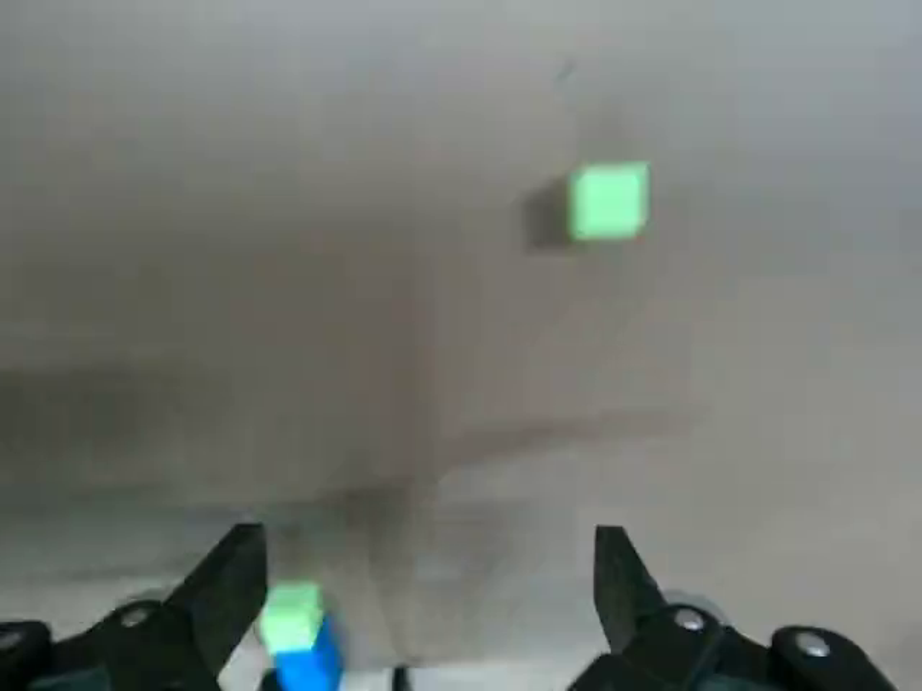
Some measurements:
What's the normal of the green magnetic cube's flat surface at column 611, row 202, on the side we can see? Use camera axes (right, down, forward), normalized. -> [-0.03, 0.29, -0.96]
